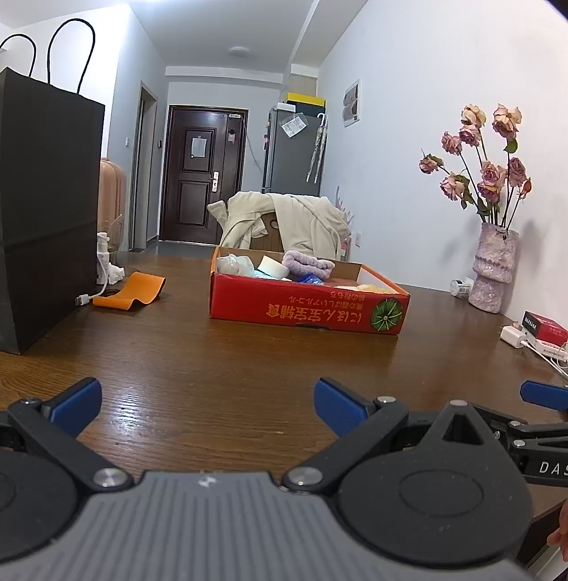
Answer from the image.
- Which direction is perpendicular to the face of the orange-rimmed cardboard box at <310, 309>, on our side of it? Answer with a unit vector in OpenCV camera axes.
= [0.15, 0.33, -0.93]
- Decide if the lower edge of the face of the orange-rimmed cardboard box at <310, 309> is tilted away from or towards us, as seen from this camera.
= Away.
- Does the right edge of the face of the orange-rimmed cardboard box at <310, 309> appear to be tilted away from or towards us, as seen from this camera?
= Away.
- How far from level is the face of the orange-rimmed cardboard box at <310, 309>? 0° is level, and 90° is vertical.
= 89 degrees.
